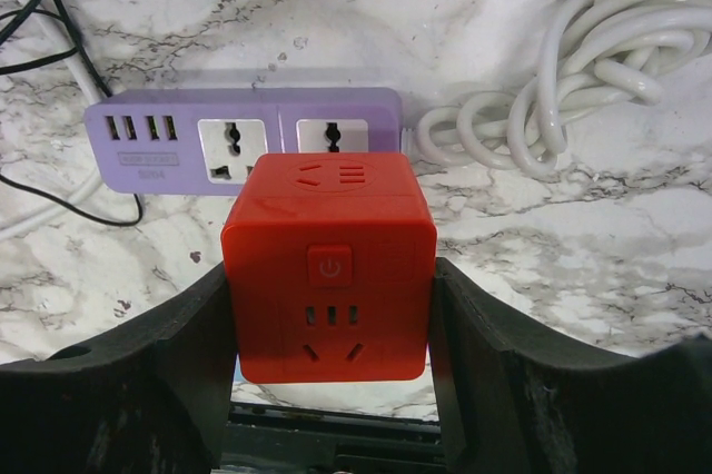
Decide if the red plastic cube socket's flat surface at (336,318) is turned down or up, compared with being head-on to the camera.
down
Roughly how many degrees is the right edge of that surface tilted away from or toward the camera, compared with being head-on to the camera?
away by 1 degree
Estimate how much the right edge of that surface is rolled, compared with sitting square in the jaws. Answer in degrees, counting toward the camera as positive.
-4
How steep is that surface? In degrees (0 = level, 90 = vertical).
11 degrees
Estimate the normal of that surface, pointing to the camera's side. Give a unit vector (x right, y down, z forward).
x=0.05, y=0.44, z=-0.90
